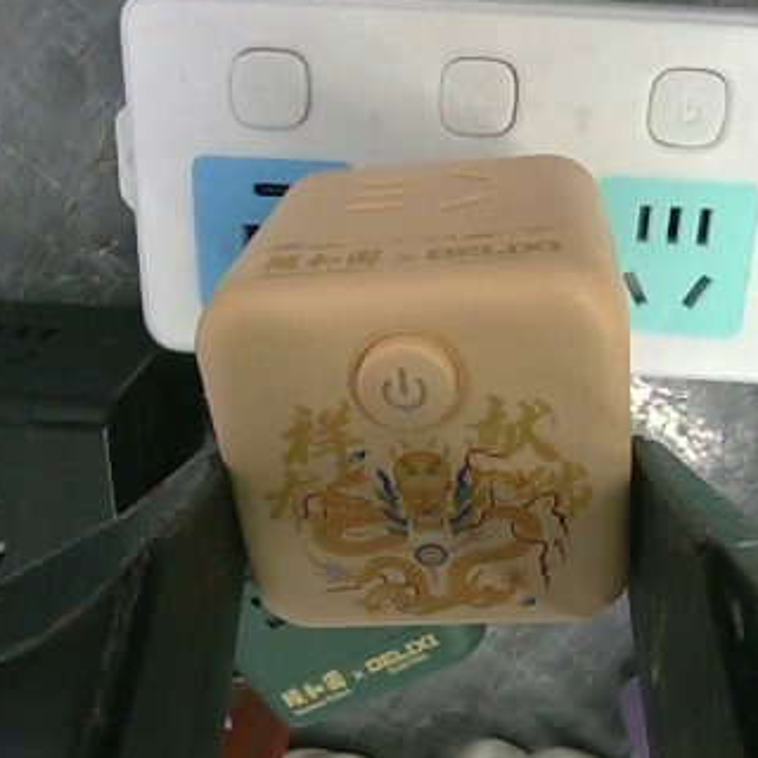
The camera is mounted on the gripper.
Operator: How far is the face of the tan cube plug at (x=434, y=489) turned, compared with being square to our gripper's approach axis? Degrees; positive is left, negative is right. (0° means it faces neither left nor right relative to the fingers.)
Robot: 4
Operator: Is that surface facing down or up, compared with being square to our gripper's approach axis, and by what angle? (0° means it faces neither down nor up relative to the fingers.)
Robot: 26° up.
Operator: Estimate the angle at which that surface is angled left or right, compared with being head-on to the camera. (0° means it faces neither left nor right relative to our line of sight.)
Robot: 6° left.
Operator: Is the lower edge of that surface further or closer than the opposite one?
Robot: Further.
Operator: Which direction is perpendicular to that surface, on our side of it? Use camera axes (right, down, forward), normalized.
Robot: (-0.14, 0.45, -0.88)
